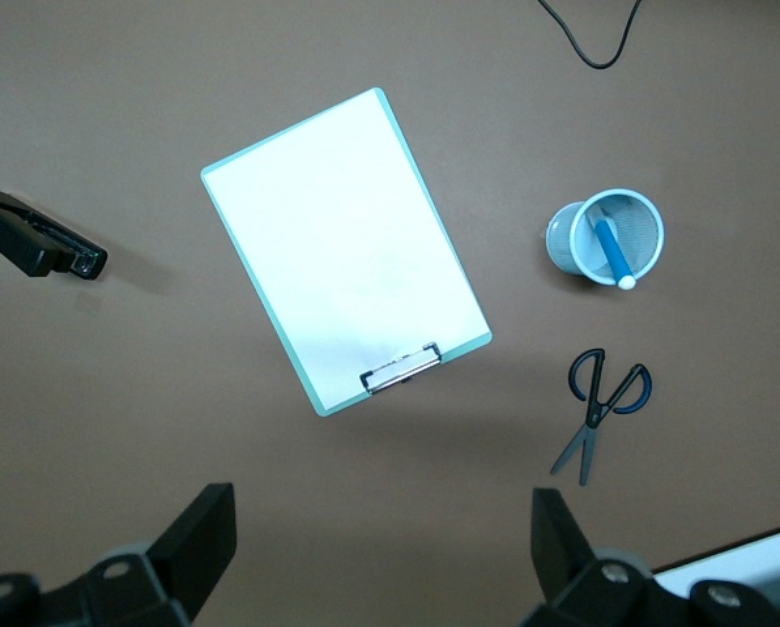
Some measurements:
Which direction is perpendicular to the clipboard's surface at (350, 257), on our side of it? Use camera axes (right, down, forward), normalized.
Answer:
x=-0.06, y=0.10, z=-0.99
